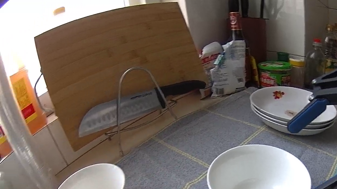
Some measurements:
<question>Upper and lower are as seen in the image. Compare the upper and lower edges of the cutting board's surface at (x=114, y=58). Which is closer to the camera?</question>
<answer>lower</answer>
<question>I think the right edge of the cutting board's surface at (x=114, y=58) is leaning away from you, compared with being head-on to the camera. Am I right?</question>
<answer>yes</answer>
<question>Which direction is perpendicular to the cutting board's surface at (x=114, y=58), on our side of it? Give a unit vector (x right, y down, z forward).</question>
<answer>[0.50, -0.20, -0.84]</answer>
